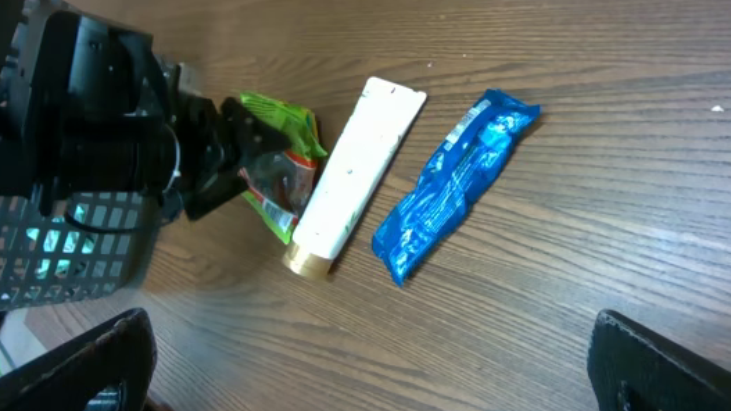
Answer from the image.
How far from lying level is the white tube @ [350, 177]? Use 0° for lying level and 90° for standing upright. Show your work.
Ends: lower [301, 275]; upper [398, 79]
Axis, upper to lower (right, down, forward): (-0.44, 0.90, -0.05)
Up: (-0.57, -0.16, -0.80)
Result: 8 deg
